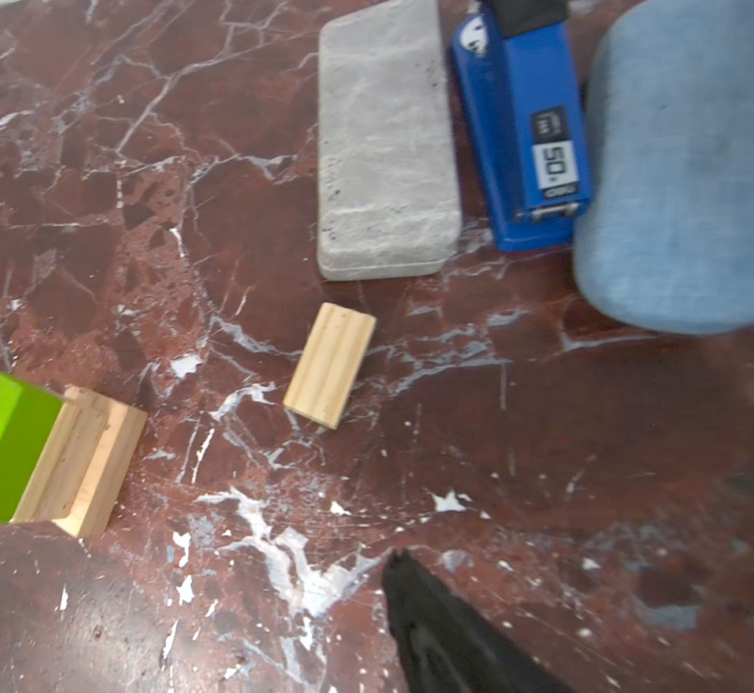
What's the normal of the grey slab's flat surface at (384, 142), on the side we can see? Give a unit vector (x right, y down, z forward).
[0.05, -0.30, -0.95]
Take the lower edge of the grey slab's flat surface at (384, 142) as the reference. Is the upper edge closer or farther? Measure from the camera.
farther
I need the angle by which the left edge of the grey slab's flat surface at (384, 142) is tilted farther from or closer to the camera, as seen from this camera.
0 deg
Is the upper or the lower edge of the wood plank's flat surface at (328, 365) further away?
the upper edge
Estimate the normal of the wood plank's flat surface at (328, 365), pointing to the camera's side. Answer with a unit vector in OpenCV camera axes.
[0.05, -0.30, -0.95]
